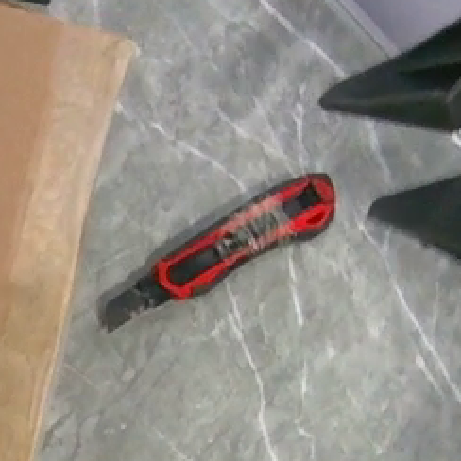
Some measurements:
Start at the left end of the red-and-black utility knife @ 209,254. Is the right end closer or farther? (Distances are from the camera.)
farther
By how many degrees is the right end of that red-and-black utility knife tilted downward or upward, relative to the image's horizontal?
upward by 29°
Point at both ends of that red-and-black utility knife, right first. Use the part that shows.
333,185 and 98,317
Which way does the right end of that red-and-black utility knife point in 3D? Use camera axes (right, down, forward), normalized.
[0.72, -0.40, 0.57]
